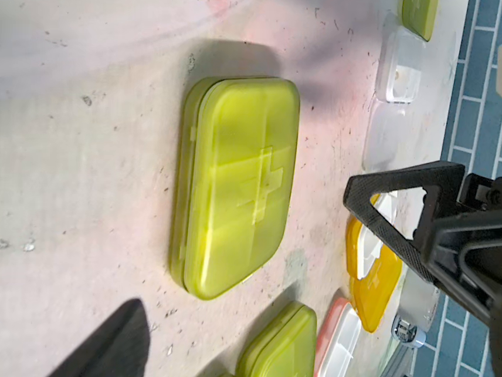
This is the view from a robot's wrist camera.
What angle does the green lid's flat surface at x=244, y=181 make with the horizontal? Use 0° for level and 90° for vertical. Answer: 2 degrees.
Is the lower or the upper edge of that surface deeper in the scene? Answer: Lower.
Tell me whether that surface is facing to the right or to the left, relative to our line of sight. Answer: Right.
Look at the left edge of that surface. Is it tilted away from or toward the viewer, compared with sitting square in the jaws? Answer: Toward.
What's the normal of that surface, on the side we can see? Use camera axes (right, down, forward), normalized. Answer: (0.74, 0.32, -0.59)
